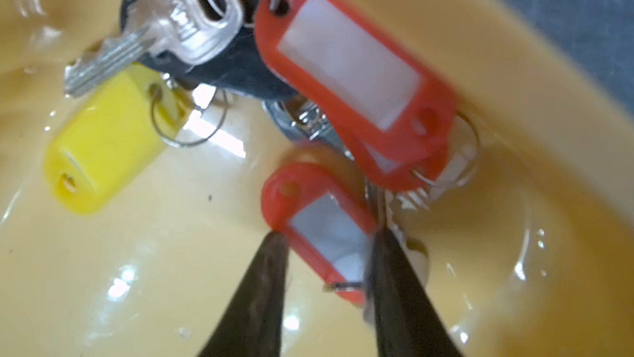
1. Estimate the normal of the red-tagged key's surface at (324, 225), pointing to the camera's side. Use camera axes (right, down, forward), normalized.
(-0.09, 0.39, -0.92)
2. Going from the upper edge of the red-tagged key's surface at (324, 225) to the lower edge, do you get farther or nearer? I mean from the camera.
Farther.
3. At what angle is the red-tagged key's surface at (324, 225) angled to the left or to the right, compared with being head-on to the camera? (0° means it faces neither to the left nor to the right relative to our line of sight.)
Left by 5 degrees.
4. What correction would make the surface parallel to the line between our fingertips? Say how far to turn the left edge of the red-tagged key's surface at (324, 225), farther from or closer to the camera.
Turn it closer to the camera by 3 degrees.
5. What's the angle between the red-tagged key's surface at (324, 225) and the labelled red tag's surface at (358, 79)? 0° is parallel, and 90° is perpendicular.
11 degrees.
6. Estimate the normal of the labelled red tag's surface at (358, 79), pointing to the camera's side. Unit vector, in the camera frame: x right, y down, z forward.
(0.08, 0.31, -0.95)
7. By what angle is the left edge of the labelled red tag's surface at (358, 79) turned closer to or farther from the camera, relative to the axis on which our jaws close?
Closer by 7 degrees.
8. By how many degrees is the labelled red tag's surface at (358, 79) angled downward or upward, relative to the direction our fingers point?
Up by 29 degrees.
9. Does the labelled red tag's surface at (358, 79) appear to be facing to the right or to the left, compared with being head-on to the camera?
Right.
